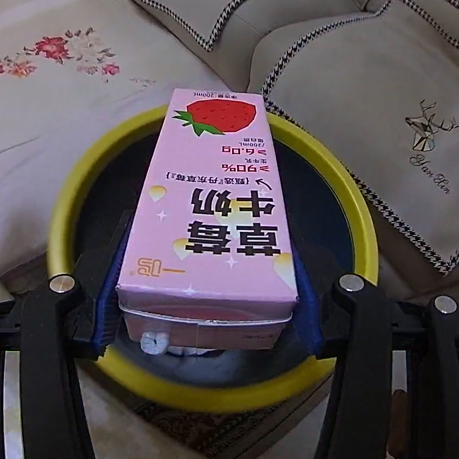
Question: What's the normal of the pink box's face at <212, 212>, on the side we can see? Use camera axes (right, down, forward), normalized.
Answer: x=0.12, y=-0.61, z=-0.79

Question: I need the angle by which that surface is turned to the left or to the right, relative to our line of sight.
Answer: to the right by 6 degrees

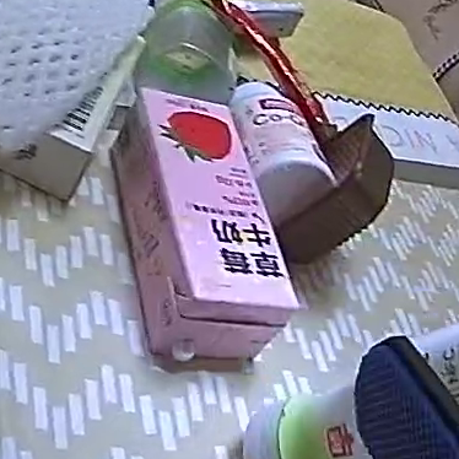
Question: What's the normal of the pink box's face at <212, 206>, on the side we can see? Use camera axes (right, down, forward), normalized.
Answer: x=0.44, y=-0.63, z=-0.64

